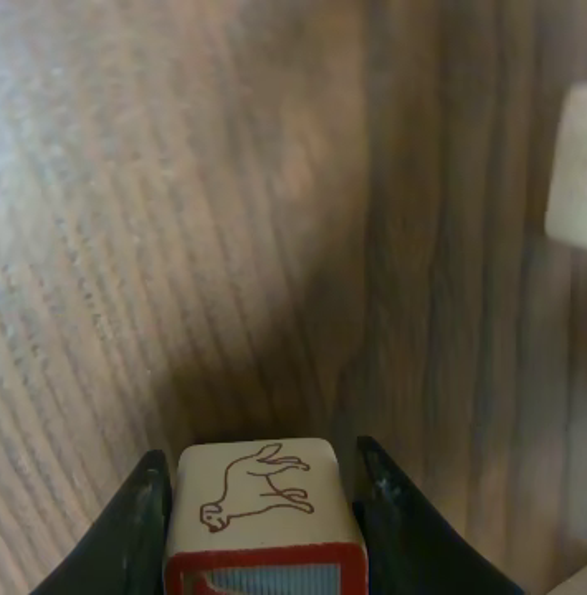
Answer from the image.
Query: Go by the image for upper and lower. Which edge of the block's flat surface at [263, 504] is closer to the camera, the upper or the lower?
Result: The lower edge.
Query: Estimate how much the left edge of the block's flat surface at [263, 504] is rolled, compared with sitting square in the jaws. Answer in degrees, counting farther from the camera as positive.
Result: 4
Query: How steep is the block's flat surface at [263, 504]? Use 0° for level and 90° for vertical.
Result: 89 deg.
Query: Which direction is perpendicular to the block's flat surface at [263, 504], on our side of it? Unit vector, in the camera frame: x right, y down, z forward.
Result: (-0.04, -0.92, -0.38)
